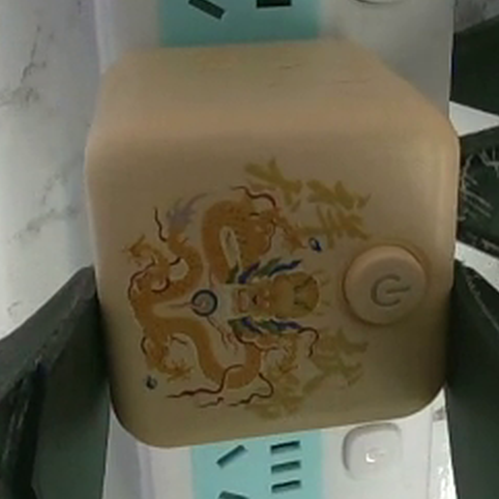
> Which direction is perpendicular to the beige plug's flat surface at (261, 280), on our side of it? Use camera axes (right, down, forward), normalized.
[0.11, 0.37, -0.92]
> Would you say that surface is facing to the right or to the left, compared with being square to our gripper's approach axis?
Right
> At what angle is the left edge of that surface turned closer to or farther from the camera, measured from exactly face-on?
Closer by 8°
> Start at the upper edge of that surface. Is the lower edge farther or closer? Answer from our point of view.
Farther
